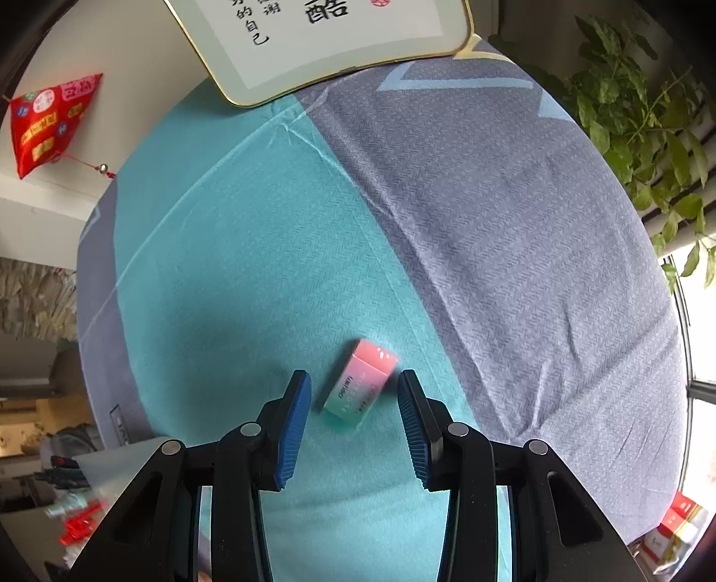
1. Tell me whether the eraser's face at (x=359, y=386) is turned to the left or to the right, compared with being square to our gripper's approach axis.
To the left
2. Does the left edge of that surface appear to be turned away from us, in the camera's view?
Yes
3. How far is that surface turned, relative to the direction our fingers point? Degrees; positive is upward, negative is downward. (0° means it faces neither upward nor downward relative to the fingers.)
20
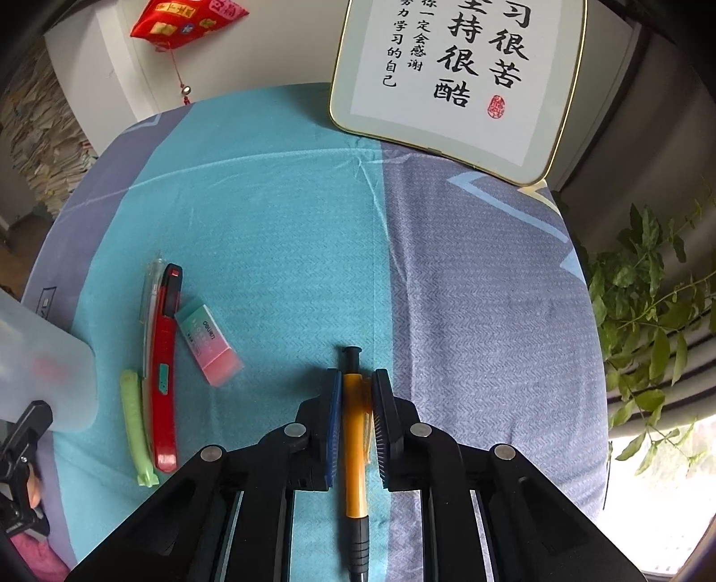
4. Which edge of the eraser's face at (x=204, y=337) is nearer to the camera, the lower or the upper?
The lower edge
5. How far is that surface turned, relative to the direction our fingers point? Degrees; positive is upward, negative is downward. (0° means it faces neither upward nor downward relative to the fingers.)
38
